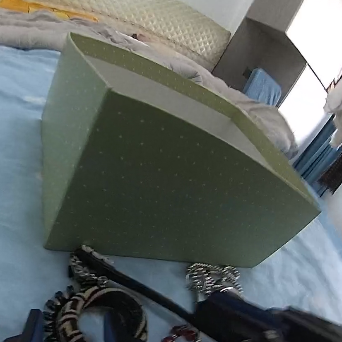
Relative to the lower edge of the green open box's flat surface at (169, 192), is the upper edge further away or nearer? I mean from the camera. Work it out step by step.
Normal (right, down, forward): x=0.32, y=0.64, z=-0.69
Result: Nearer.
